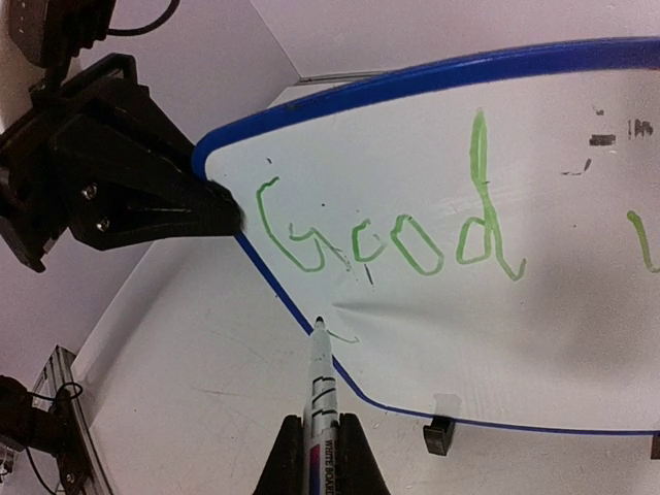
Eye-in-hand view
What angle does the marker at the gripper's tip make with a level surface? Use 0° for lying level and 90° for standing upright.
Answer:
30 degrees.
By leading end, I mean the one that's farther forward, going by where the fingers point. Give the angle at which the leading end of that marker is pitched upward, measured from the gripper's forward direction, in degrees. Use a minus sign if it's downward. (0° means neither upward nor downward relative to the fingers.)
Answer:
-8
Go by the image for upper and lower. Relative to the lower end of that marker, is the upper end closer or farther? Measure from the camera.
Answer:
Farther.
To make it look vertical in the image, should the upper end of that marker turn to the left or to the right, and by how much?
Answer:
Turn it 1 degree left.
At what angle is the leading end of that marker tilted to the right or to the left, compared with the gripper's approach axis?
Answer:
0 degrees.
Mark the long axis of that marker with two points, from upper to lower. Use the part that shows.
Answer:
(322, 317) and (321, 494)
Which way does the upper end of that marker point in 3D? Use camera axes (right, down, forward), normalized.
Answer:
x=-0.02, y=-0.31, z=0.95
